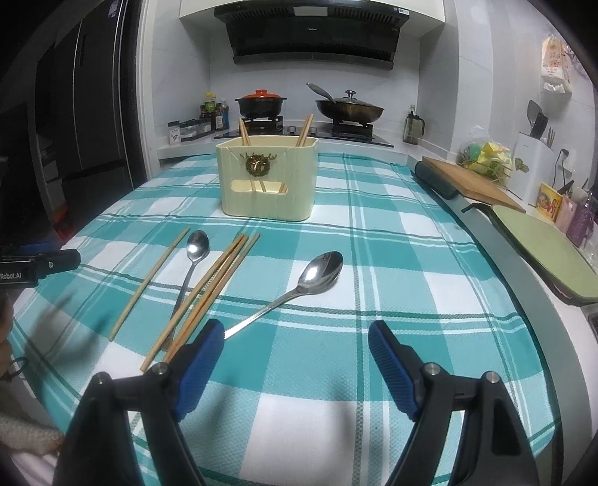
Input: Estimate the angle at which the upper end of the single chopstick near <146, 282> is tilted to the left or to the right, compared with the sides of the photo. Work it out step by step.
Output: Ends: upper <188, 227>; lower <109, 340>
Result: 35 degrees right
